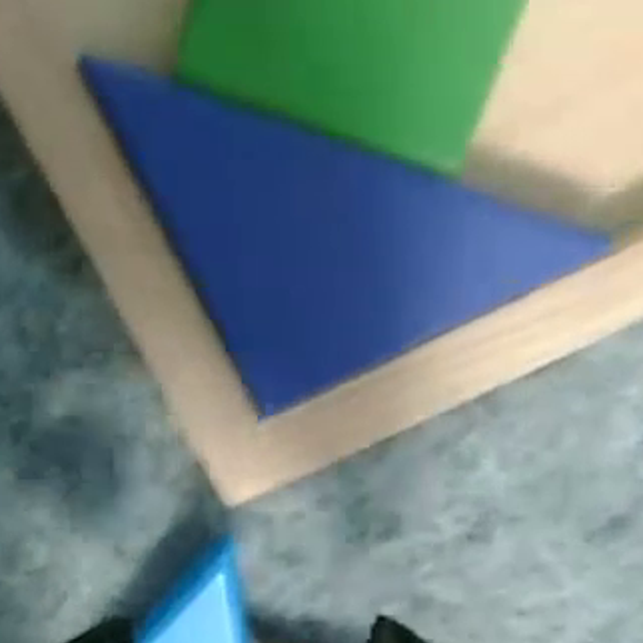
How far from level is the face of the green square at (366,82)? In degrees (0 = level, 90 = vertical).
1 degree
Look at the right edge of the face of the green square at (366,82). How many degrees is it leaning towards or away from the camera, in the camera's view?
9 degrees away
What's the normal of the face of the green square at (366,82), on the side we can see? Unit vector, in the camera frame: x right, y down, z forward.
[0.12, 0.25, -0.96]
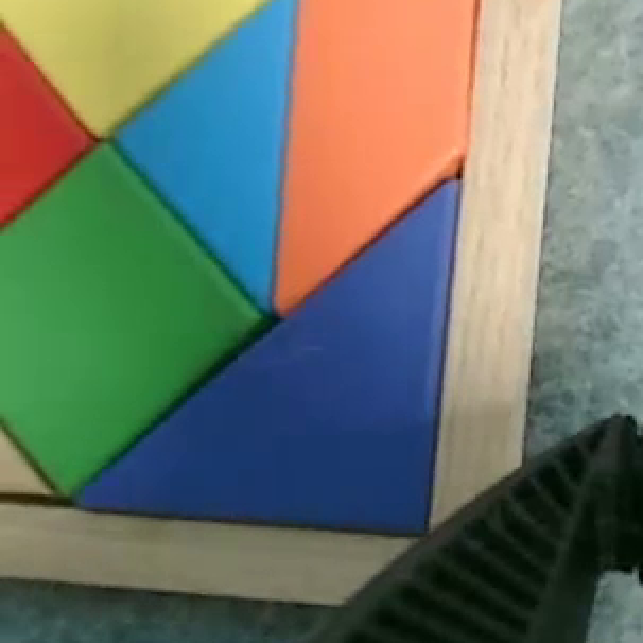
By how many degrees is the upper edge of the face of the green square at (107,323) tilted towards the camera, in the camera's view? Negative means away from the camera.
-5
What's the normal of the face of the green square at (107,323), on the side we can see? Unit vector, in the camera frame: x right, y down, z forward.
[-0.41, -0.08, -0.91]
